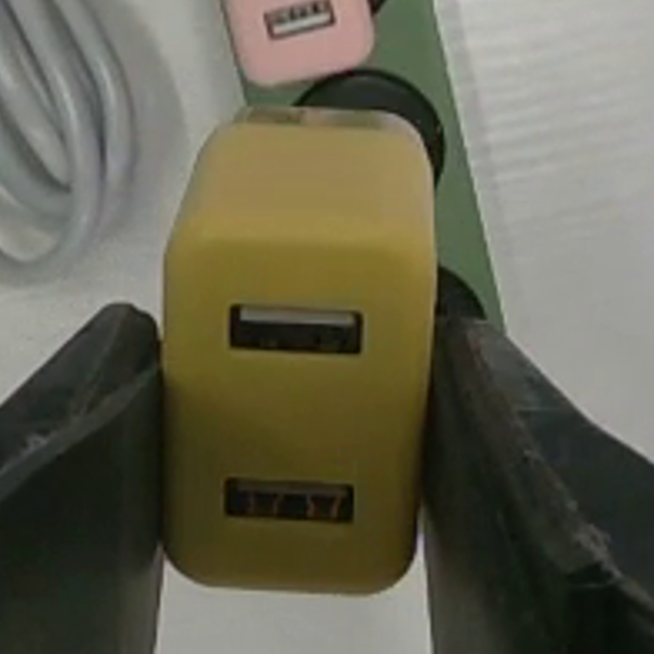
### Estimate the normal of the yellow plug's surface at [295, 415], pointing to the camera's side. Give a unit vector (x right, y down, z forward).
(0.00, 0.35, -0.94)

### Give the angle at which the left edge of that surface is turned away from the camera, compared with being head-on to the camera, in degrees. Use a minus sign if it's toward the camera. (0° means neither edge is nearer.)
1

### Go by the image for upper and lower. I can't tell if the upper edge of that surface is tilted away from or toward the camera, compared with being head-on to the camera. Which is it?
toward the camera

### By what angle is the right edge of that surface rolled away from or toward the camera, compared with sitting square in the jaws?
0°

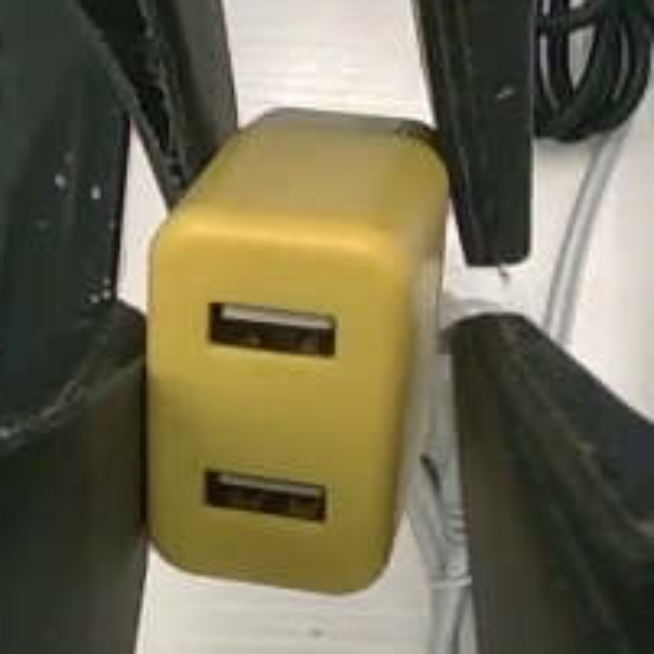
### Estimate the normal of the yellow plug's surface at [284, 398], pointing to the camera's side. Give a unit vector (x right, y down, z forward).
(-0.17, 0.38, -0.91)

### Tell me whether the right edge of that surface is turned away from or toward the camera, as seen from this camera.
toward the camera

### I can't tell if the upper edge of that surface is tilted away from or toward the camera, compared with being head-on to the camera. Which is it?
toward the camera

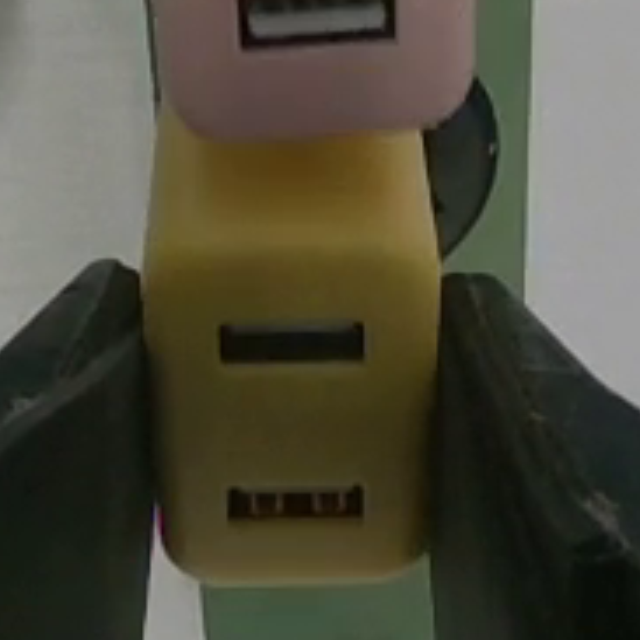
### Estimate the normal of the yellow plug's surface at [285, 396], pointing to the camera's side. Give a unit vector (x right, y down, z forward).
(0.06, 0.50, -0.86)

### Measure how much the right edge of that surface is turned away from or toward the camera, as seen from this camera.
2° away from the camera

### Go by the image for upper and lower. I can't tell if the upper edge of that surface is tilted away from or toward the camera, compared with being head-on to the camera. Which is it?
toward the camera

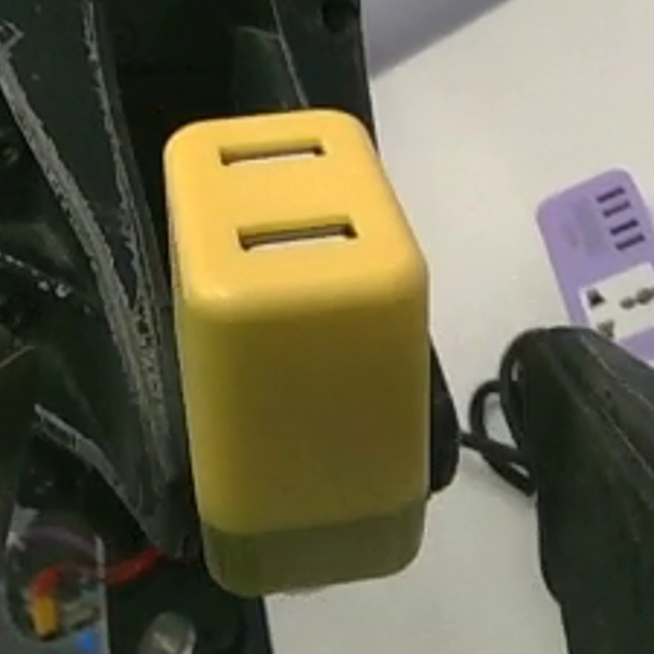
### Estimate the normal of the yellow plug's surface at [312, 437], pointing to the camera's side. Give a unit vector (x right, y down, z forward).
(0.12, 0.58, -0.81)

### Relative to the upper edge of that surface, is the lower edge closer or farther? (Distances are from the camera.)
farther

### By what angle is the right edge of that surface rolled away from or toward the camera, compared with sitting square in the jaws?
6° away from the camera

